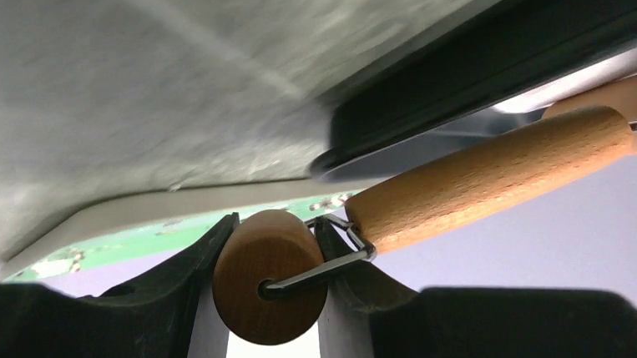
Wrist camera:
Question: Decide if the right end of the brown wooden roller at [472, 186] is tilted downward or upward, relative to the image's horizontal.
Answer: Up.

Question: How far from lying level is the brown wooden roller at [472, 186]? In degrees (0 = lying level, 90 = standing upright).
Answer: 7 degrees.

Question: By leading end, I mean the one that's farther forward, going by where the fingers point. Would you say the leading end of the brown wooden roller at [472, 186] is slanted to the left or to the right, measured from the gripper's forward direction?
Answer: Right.

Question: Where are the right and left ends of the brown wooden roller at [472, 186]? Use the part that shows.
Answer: [628, 122] and [355, 234]

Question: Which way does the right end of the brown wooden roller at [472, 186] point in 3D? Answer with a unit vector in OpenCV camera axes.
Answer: [0.92, -0.38, 0.05]

